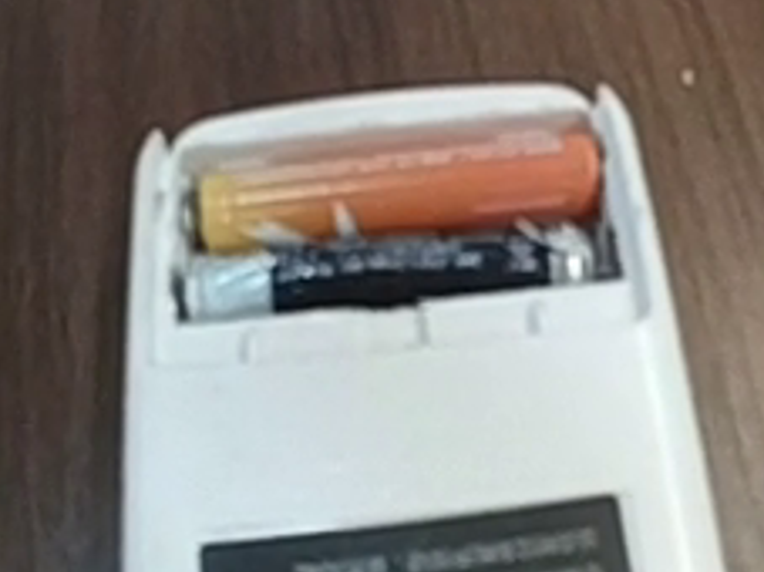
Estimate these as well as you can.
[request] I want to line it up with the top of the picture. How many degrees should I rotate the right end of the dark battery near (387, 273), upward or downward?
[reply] Turn it 5 degrees down.
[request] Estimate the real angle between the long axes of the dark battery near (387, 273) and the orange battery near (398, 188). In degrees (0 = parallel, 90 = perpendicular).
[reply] 2 degrees.
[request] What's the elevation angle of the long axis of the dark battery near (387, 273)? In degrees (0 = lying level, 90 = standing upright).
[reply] 1 degree.
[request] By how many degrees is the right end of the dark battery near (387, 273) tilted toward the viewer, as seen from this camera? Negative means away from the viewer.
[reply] 1
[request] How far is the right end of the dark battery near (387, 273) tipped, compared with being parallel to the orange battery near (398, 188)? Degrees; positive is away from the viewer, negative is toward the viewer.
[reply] 2
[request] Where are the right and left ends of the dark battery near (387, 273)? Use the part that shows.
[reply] (593, 254) and (182, 292)
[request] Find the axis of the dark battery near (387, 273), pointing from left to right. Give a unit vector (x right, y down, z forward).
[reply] [1.00, -0.09, -0.02]
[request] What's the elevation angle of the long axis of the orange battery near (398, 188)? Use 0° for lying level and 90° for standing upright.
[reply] 1 degree.
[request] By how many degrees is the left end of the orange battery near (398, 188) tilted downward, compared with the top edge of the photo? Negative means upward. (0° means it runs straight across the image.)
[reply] 6
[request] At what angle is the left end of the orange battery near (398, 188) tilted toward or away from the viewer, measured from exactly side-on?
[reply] 2 degrees away.
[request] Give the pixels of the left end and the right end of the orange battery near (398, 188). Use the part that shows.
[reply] (194, 209) and (601, 168)
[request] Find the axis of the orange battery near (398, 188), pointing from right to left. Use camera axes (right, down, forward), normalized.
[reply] [-0.99, 0.10, 0.05]
